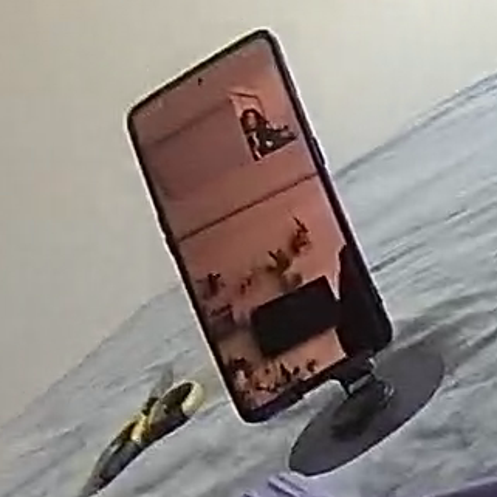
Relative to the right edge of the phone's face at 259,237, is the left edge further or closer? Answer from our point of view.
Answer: Further.
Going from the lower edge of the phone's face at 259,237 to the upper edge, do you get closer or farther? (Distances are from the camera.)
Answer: Farther.
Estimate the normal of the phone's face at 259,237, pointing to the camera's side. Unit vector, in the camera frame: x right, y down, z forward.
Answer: x=-0.30, y=-0.14, z=-0.94
